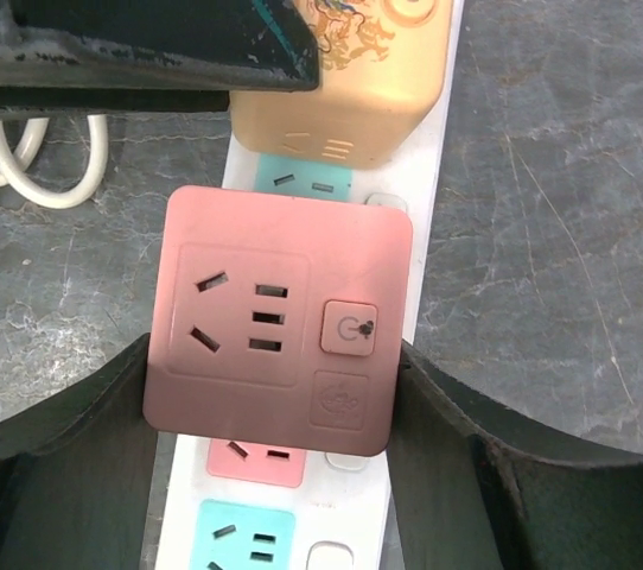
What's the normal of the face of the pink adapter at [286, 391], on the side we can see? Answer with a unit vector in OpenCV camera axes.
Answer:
[0.08, -0.03, -1.00]
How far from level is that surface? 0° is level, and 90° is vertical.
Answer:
3 deg.
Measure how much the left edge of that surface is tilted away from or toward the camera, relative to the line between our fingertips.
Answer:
0 deg.
